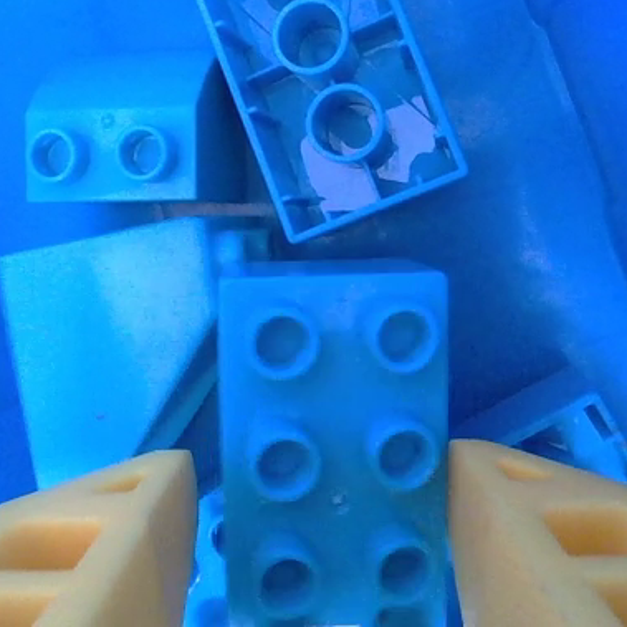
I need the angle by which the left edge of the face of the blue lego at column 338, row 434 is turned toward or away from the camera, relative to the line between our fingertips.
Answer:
toward the camera by 3 deg
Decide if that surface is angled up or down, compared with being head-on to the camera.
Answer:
down
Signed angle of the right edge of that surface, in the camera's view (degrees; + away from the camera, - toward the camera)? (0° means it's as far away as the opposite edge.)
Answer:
5
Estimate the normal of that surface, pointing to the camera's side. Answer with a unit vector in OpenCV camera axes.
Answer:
(0.05, 0.17, -0.98)
